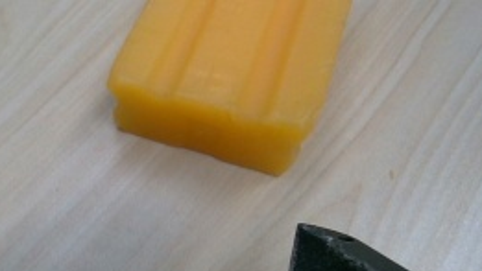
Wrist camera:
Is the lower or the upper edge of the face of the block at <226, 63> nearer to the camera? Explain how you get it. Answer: Normal (right, down, forward): [0.16, -0.54, -0.83]
Result: lower
